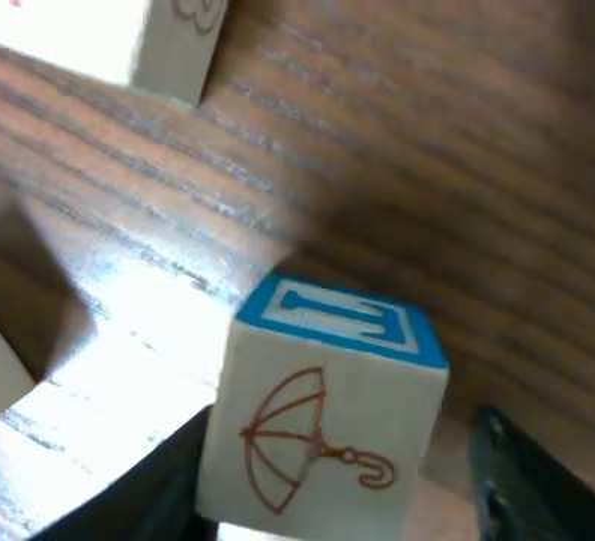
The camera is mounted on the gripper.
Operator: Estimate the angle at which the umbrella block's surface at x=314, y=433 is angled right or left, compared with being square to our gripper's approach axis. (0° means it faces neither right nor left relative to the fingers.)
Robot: left by 1 deg
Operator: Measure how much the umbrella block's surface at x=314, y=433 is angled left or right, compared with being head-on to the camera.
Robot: left by 4 deg
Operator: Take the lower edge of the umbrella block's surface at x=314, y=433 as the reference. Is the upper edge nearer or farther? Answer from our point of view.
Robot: nearer
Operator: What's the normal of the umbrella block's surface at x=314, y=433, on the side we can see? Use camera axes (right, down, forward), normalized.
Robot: (-0.11, 0.11, -0.99)
